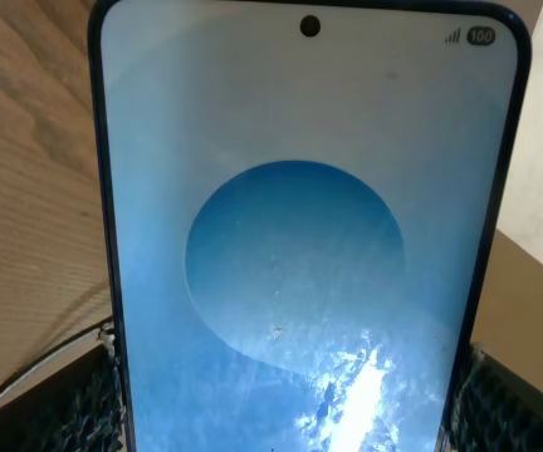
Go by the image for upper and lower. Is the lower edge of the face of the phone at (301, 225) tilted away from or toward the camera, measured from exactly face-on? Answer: Away.
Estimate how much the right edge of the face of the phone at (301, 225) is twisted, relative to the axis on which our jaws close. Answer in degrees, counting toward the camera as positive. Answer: 0
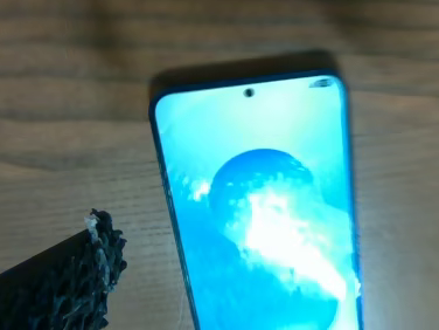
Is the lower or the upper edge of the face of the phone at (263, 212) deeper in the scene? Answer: Lower.
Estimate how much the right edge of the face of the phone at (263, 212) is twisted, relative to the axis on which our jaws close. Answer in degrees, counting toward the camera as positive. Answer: -7
